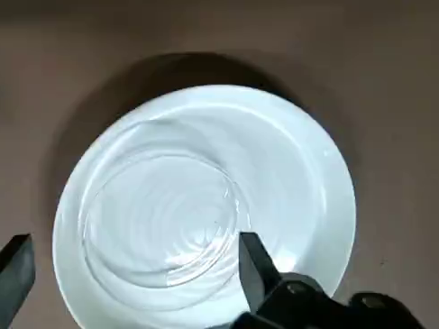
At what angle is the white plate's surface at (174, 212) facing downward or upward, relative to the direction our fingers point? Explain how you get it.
Normal (right, down, forward): [0.32, 0.32, -0.89]
Fingers: [-0.17, -0.25, 0.95]
Result: down by 4 deg

